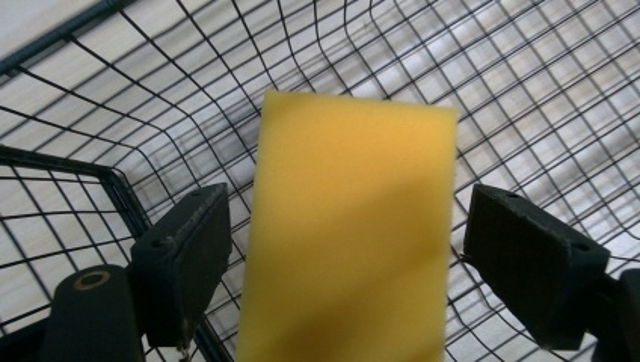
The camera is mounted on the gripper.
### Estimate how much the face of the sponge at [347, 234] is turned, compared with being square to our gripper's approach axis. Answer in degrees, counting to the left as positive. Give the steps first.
Normal (right, down, forward): (0.00, -0.09, -1.00)
Fingers: (0.00, -0.30, 0.95)
Result: 0

